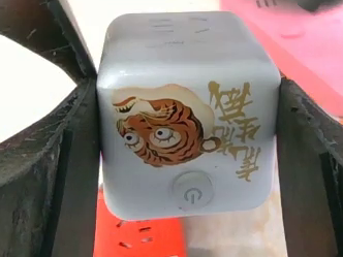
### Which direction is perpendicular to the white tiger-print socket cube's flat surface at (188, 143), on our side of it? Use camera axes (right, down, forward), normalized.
x=0.07, y=0.49, z=-0.87

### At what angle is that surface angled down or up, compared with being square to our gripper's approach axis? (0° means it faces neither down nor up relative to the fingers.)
33° up

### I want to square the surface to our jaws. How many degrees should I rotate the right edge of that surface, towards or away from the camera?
turn it 8° towards the camera

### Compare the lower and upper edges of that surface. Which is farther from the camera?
the lower edge

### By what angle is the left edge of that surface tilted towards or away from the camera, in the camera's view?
7° towards the camera

